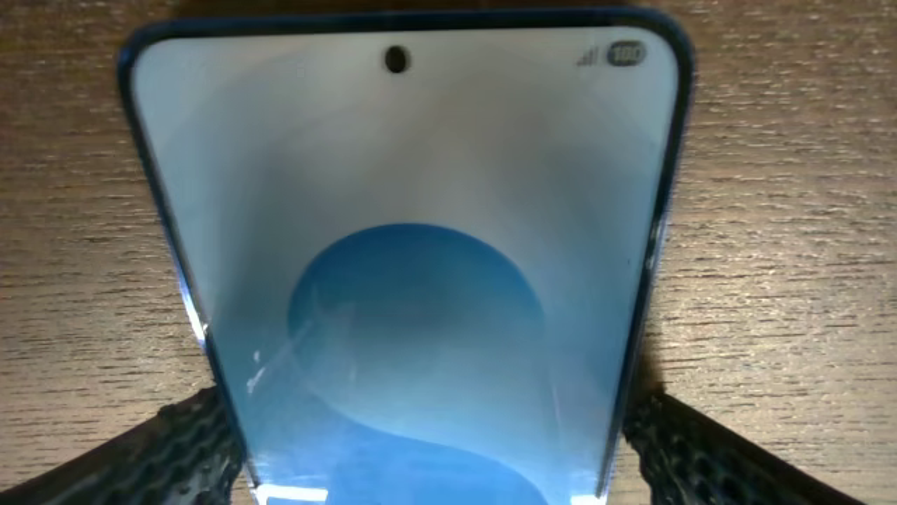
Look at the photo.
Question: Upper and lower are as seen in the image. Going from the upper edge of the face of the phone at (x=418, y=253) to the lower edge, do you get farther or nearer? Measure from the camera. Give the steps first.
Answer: Normal (right, down, forward): [0.01, 0.43, -0.90]
Result: farther

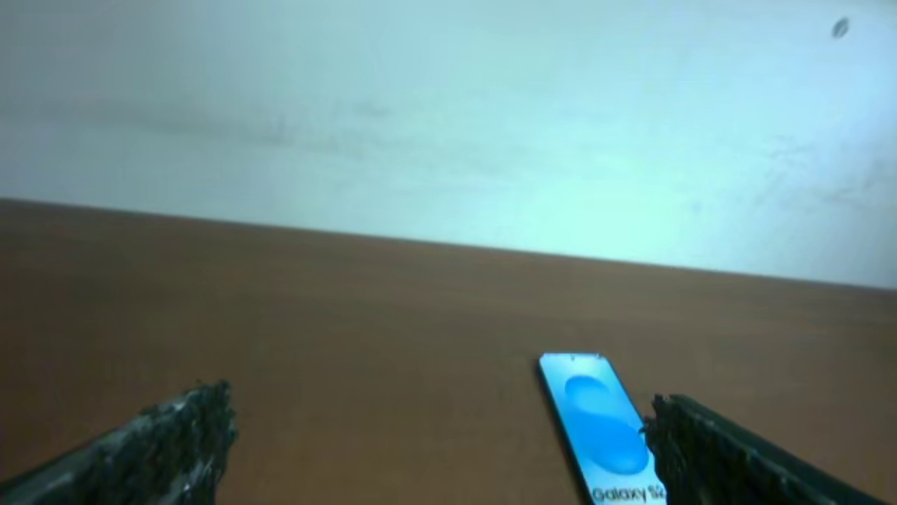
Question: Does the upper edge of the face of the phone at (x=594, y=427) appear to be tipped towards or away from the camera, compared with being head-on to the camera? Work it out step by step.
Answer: Normal (right, down, forward): [0.13, -0.85, -0.50]
Result: away from the camera

